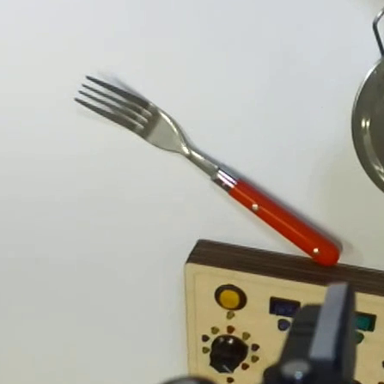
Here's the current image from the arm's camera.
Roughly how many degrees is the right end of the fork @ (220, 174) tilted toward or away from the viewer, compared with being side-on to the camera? 1 degree toward
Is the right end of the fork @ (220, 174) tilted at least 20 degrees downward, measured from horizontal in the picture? yes
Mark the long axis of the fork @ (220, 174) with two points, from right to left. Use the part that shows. (337, 260) and (86, 76)
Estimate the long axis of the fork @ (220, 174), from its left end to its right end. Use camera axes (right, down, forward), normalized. [0.80, 0.60, -0.04]
